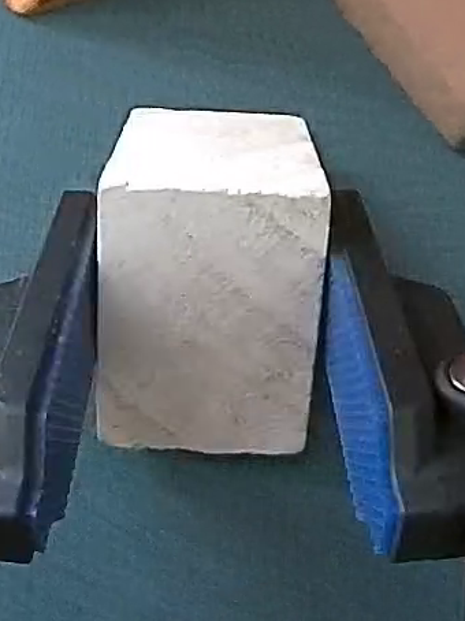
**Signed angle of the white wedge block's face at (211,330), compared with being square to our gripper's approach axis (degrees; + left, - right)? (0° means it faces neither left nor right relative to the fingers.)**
2

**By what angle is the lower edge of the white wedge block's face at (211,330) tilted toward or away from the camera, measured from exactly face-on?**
30 degrees away from the camera

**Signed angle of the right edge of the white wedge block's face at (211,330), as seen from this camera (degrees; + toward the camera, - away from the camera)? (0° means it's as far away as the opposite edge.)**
2

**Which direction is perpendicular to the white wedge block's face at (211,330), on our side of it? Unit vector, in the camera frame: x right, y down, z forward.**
x=-0.01, y=0.48, z=-0.88

